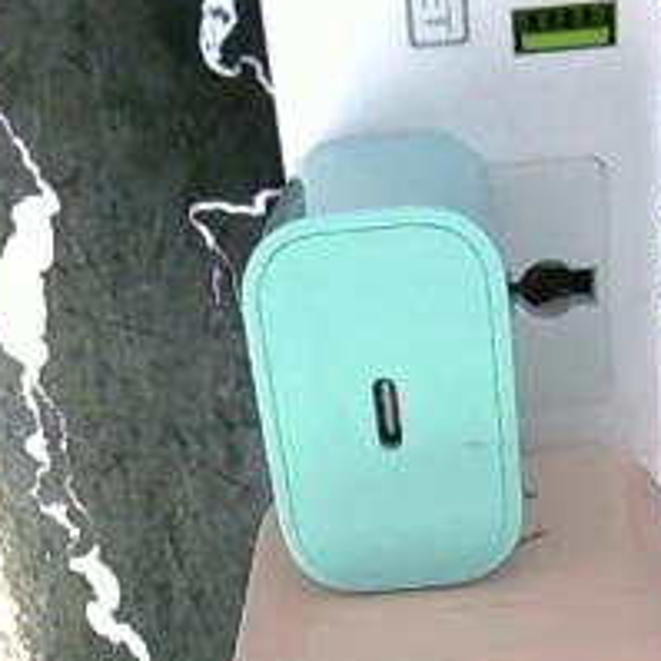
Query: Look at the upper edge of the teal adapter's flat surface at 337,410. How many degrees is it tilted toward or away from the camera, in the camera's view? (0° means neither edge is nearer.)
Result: 20 degrees toward the camera.
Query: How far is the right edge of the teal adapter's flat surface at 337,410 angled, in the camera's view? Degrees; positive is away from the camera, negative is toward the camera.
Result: -3
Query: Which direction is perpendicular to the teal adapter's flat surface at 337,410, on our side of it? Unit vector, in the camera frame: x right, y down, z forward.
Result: [-0.06, 0.29, -0.95]
